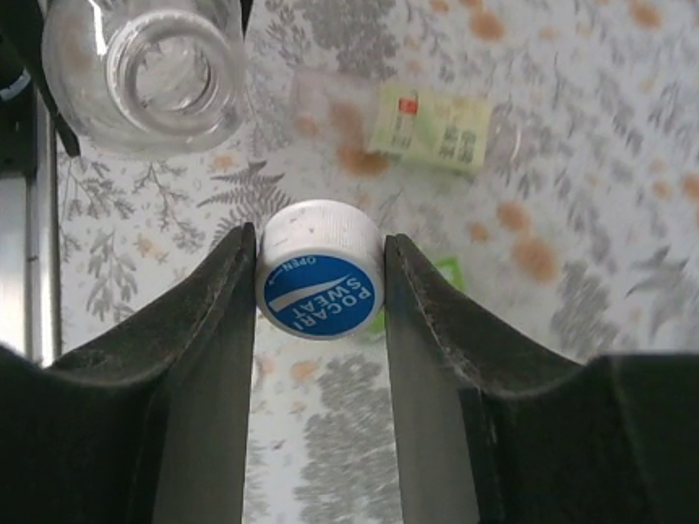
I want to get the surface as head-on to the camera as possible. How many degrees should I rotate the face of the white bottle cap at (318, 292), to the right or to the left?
turn it 3° to the right

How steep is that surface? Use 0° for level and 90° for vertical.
61°

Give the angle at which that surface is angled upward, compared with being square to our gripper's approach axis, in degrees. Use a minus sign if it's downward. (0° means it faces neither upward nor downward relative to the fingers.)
20

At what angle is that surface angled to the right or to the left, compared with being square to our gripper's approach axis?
1° to the left

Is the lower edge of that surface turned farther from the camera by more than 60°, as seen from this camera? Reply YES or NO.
NO

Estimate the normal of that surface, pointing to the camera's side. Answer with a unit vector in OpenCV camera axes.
(0.00, 0.62, -0.78)

